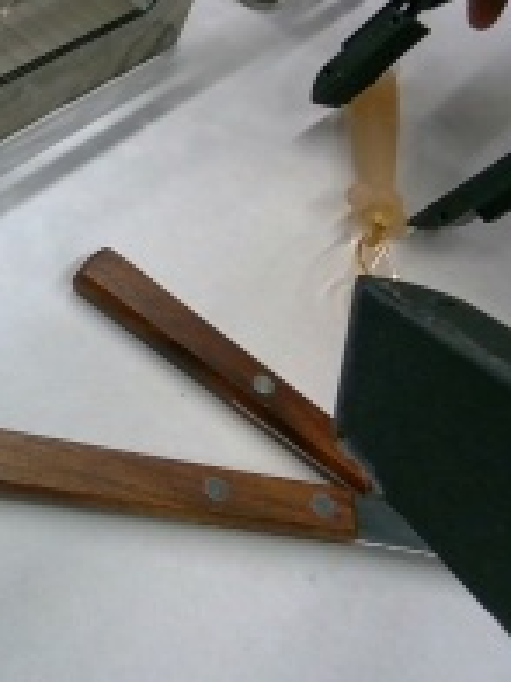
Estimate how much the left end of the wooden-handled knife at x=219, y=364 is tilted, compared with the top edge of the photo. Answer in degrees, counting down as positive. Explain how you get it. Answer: Ends: left x=84, y=262; right x=373, y=480
Result: -37
